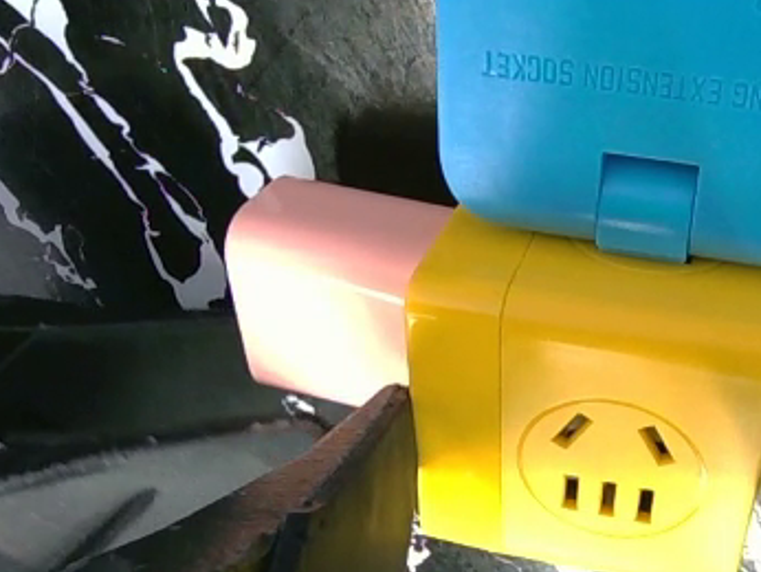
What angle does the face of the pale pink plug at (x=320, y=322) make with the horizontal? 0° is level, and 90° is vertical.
5°
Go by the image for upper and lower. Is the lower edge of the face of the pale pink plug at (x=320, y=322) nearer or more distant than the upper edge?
more distant
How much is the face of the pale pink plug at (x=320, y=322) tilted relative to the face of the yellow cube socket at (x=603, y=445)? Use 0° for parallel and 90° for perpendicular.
4°
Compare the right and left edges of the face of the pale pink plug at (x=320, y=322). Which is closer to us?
right
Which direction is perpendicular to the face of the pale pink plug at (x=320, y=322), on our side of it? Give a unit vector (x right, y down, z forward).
x=-0.44, y=0.49, z=-0.75
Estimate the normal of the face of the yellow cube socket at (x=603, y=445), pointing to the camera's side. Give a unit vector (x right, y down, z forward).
x=-0.38, y=0.53, z=-0.76
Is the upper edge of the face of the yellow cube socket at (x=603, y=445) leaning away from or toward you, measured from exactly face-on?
toward
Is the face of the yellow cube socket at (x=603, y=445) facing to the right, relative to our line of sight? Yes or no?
no
